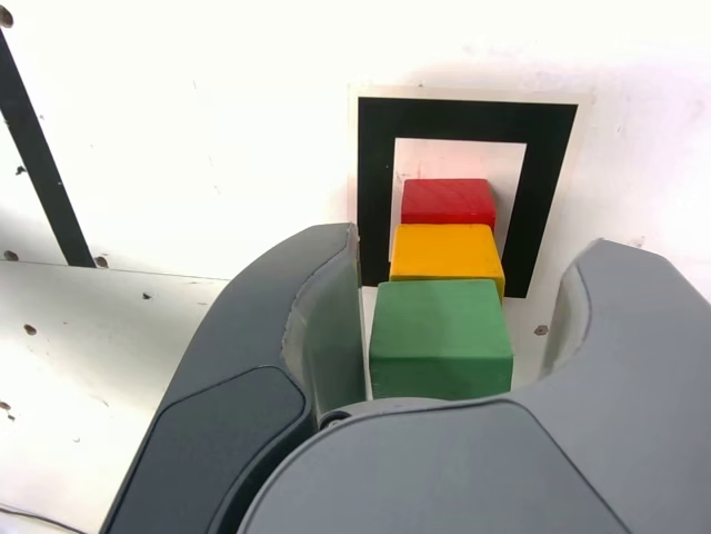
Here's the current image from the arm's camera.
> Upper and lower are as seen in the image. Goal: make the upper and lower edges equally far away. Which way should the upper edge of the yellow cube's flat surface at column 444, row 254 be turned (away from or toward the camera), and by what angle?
turn it 61° toward the camera
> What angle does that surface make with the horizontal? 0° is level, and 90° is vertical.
88°
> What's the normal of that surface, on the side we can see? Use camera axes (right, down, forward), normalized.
[-0.08, -0.86, -0.50]
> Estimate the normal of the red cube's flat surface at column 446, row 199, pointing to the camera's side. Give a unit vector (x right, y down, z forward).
[-0.07, -0.84, -0.54]
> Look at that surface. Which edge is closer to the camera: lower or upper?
lower
